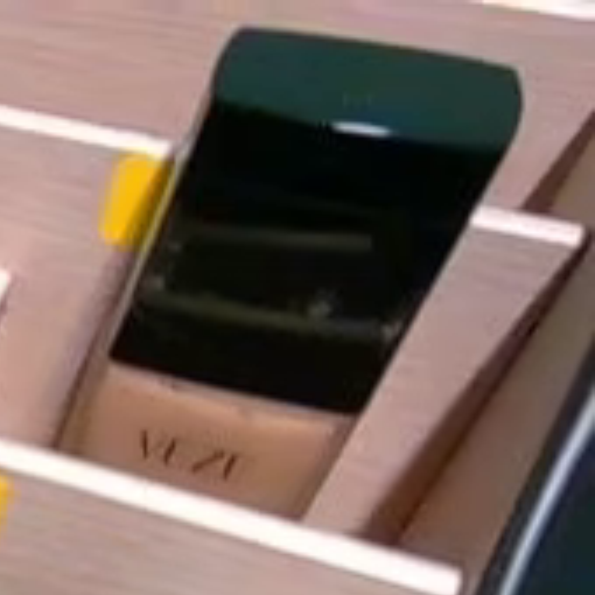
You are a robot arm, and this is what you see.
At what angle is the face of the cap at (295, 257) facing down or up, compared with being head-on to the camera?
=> 26° down
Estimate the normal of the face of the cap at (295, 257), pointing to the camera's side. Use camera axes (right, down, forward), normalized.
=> (-0.03, 0.45, -0.89)
